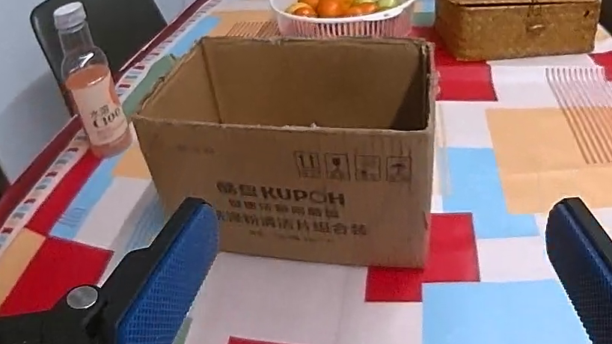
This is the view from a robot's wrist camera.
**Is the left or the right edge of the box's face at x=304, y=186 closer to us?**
right

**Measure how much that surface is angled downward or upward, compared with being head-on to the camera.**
45 degrees down

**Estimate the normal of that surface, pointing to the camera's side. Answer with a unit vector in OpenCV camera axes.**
[-0.23, 0.67, -0.71]

